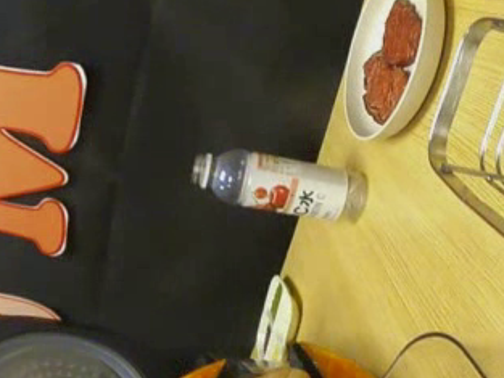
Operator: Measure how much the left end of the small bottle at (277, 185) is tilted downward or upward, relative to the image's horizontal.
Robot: Upward by 11 deg
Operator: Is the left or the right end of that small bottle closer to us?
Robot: The left end
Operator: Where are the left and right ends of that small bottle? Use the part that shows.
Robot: (191, 168) and (362, 202)
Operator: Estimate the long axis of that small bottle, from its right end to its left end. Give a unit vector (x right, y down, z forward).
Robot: x=-0.94, y=-0.21, z=-0.25
